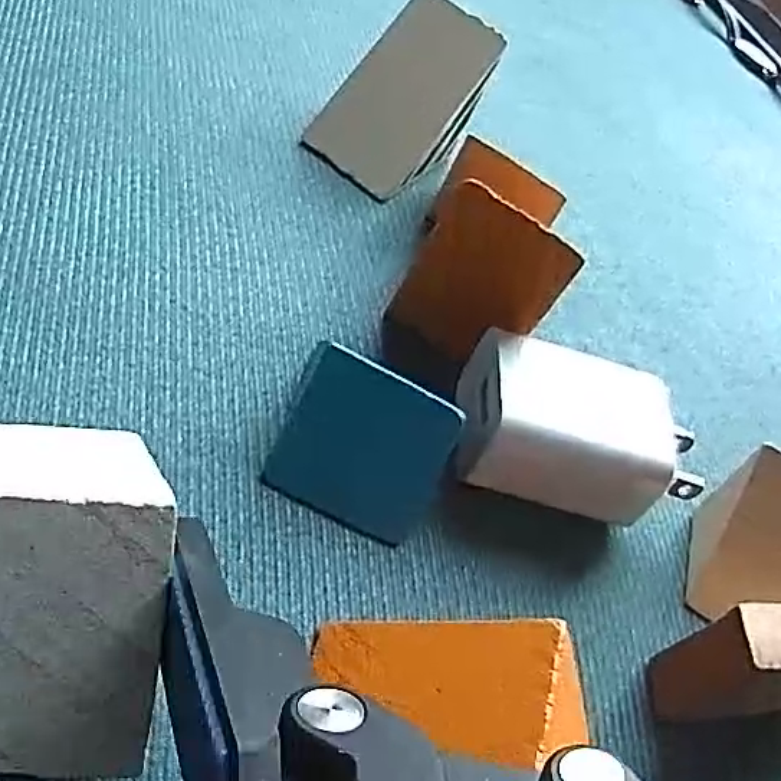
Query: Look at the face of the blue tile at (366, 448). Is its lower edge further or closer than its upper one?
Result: Further.
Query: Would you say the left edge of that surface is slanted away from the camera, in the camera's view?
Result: Nope.
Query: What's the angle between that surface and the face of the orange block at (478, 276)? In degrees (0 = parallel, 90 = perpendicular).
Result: 45°.
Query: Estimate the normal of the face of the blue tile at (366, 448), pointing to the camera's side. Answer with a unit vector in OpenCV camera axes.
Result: x=0.17, y=0.08, z=-0.98
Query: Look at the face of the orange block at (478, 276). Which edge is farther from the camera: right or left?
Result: Left.
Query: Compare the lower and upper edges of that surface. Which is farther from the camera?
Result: Lower.
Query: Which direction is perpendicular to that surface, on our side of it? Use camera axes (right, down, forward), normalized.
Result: x=-0.37, y=0.57, z=-0.74
